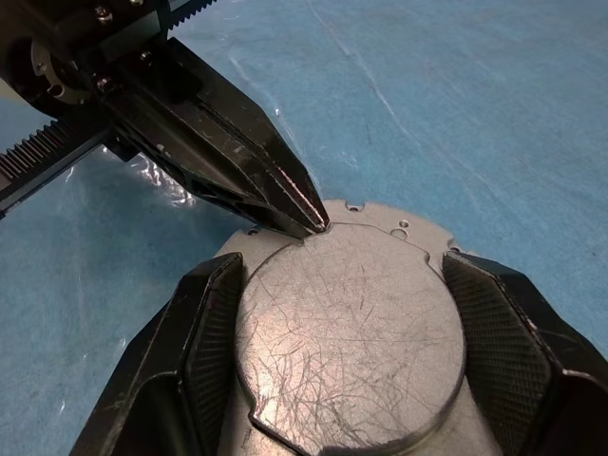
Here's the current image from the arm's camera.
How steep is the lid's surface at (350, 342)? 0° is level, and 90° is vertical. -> 6°
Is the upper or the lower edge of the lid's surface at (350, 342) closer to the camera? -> Lower
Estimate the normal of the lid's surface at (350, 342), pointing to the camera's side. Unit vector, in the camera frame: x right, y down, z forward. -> [-0.03, -0.66, -0.75]
